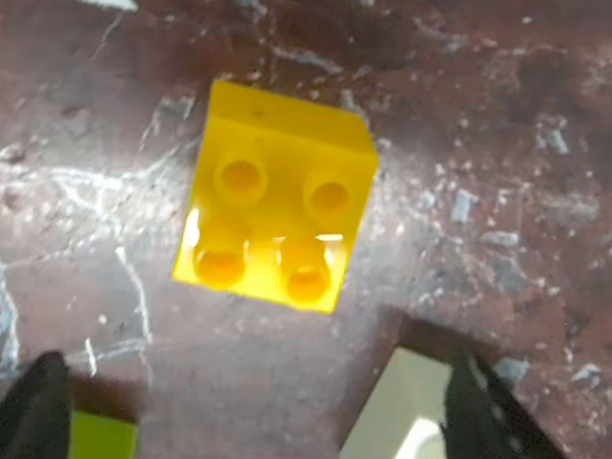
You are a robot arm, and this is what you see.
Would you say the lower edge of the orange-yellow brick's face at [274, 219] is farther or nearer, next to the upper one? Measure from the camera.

farther

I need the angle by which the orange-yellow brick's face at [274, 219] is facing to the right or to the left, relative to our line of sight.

2 degrees right

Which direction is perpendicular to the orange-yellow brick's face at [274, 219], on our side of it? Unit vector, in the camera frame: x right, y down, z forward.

(0.08, 0.49, -0.87)

